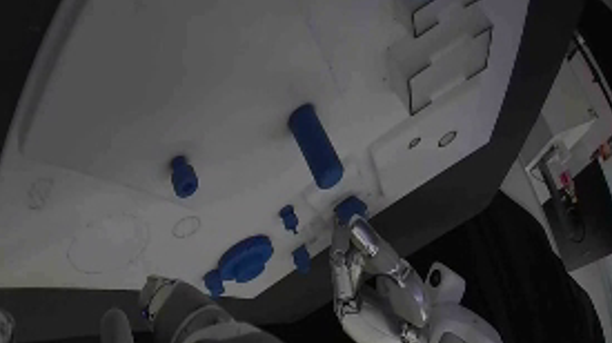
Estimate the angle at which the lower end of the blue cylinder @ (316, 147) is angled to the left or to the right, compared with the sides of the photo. 27 degrees right
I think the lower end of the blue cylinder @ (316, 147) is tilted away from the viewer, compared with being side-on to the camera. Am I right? nope
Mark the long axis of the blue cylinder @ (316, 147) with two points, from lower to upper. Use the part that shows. (334, 184) and (296, 111)
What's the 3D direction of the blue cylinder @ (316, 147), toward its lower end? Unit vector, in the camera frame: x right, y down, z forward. (0.45, 0.79, -0.42)
